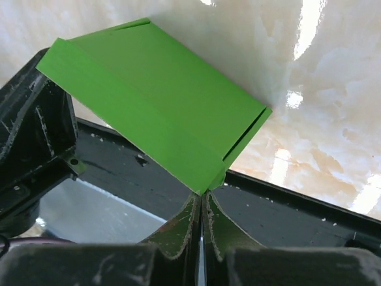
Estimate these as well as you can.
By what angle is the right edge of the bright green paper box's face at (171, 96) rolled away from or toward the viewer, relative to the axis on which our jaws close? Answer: Away from the viewer by 24 degrees
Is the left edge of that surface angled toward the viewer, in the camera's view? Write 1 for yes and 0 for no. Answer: 1
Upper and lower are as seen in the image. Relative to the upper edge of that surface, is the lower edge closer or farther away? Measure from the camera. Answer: Closer
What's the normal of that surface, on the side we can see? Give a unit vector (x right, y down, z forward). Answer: [0.38, -0.65, -0.66]
